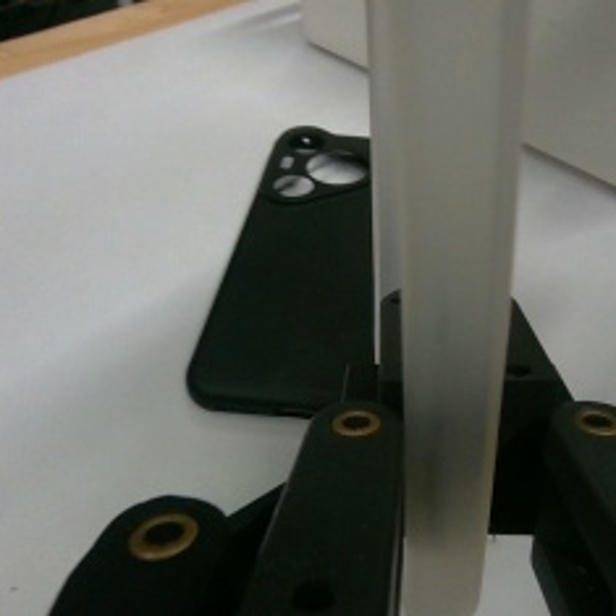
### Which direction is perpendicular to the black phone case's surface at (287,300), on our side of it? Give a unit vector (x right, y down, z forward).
(-0.05, -0.66, -0.75)

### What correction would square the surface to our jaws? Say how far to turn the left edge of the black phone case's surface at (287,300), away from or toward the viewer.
Turn it 4° away from the viewer.

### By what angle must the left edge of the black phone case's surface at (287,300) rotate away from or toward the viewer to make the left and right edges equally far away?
Turn it 5° toward the viewer.

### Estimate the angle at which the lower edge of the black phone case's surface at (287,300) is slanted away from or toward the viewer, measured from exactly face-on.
42° toward the viewer.

